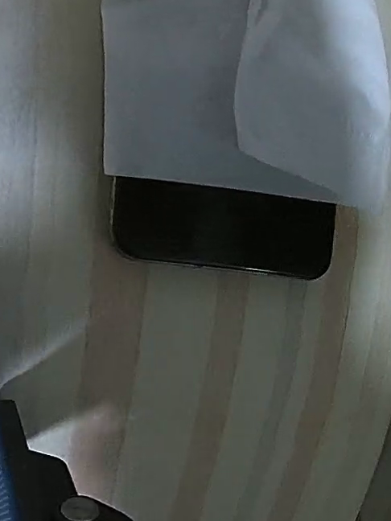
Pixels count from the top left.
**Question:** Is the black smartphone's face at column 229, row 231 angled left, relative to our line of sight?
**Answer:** no

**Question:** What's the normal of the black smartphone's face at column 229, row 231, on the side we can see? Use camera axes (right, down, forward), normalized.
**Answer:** x=0.48, y=0.14, z=-0.86

